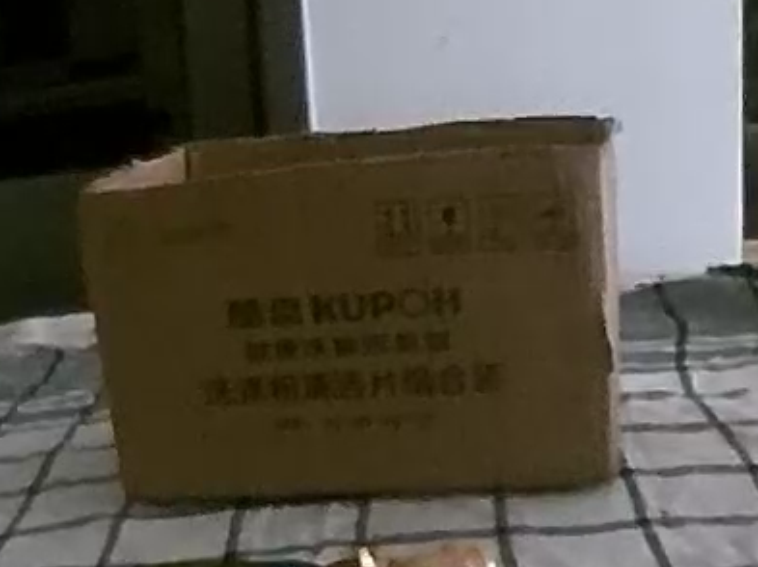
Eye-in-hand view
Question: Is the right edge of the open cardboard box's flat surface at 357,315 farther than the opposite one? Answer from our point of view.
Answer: No

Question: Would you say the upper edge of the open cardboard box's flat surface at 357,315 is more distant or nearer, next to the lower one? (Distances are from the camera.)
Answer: Nearer

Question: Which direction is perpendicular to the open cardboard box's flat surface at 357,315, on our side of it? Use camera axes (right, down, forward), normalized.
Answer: [-0.19, 0.26, -0.95]

